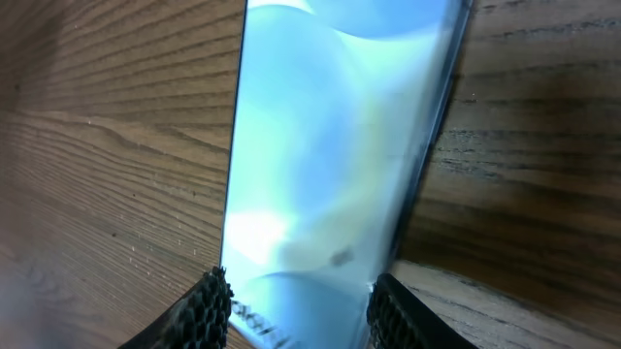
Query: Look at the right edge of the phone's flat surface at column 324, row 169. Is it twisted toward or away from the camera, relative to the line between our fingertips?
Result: toward
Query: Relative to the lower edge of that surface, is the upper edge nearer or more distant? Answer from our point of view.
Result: nearer
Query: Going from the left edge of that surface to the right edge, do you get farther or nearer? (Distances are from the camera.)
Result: nearer
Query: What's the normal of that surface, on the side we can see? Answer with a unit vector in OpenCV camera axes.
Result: (-0.48, 0.15, -0.86)
